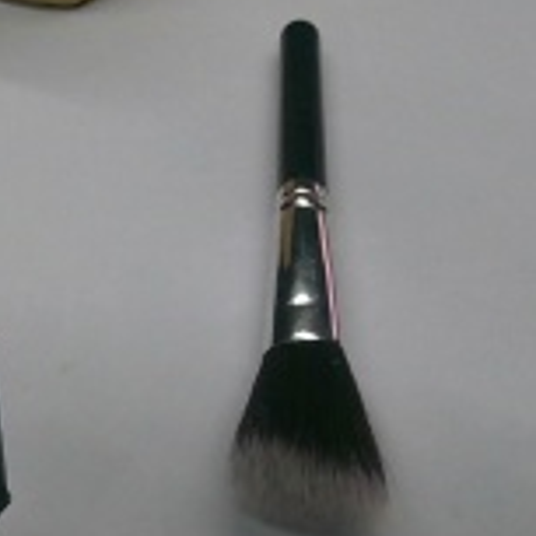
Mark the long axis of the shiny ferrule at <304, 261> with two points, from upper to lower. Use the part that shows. <301, 180> and <307, 340>
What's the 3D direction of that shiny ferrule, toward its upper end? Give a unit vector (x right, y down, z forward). x=0.00, y=-0.72, z=0.70
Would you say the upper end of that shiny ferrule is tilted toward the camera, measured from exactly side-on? no
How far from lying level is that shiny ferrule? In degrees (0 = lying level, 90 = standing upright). 0°
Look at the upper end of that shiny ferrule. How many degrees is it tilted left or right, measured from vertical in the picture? left by 2°
